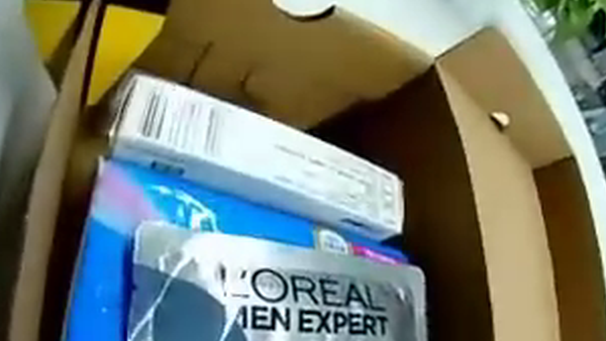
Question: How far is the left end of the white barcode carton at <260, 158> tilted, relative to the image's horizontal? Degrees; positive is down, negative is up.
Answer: -19

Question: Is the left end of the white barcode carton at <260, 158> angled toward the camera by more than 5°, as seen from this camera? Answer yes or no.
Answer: Yes.

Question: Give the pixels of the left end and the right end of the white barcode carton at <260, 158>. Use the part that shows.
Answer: <110, 113> and <406, 217>

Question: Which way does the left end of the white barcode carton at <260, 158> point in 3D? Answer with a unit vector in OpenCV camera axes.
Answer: x=-0.85, y=-0.32, z=-0.43

